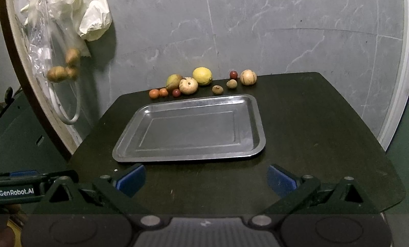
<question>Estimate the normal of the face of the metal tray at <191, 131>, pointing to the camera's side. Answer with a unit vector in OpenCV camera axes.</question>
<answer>[-0.16, -0.79, -0.59]</answer>
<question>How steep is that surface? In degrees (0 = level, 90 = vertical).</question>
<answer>0 degrees</answer>
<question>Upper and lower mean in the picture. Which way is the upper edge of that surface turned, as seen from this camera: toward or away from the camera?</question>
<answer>away</answer>
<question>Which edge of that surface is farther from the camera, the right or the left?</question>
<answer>the left edge</answer>
